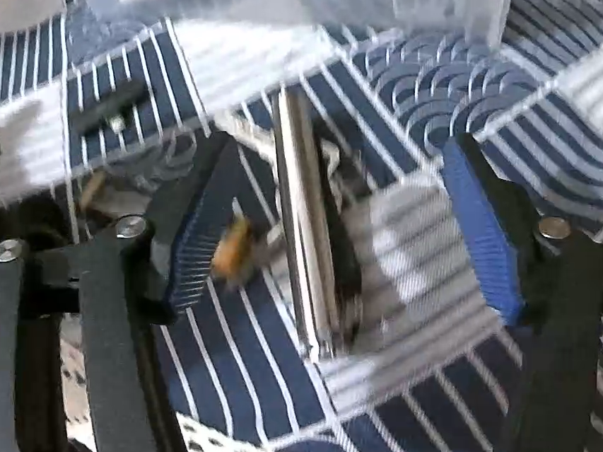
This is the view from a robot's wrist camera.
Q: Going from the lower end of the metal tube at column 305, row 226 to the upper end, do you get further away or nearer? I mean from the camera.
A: further away
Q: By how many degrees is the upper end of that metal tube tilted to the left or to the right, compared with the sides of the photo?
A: 8° to the left
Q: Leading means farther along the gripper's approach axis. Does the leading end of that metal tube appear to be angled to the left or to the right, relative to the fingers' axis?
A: to the left
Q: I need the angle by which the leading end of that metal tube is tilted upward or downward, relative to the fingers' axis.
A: 32° upward
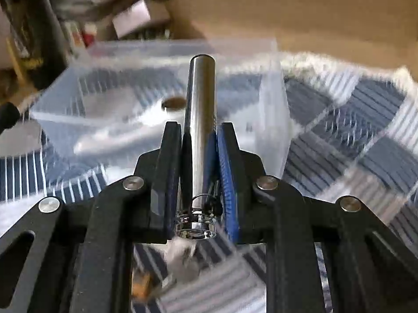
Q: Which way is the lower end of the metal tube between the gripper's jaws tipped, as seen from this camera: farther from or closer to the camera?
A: closer to the camera
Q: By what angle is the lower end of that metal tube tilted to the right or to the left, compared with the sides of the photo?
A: 3° to the left
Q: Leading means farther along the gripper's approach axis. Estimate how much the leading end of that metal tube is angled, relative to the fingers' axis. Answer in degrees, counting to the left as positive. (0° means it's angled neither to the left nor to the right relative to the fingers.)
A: -3
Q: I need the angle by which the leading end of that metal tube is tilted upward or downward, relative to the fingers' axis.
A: 28° upward
